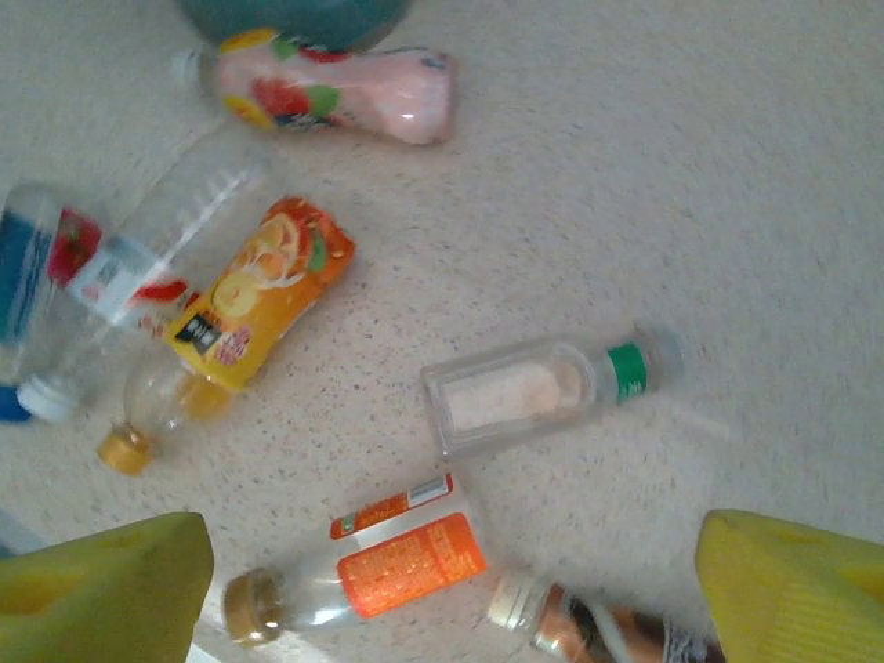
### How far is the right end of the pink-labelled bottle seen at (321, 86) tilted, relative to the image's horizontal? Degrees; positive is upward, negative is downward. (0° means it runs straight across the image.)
-7

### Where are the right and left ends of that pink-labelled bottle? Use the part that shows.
(453, 102) and (173, 68)

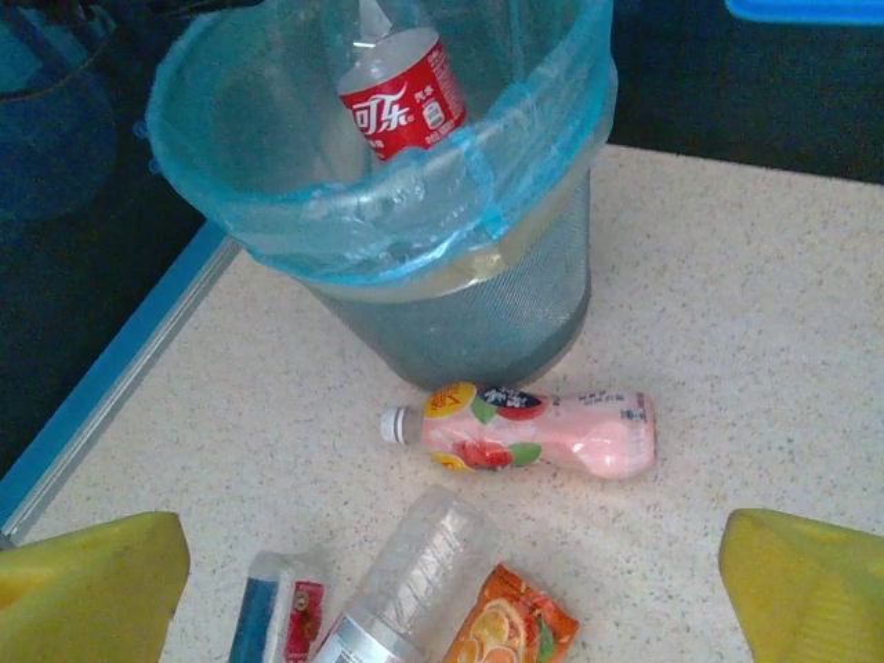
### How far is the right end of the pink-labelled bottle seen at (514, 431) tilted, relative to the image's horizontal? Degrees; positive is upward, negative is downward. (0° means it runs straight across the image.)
-3

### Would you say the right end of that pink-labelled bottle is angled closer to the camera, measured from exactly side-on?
yes

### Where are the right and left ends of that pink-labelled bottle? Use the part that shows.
(655, 438) and (381, 423)

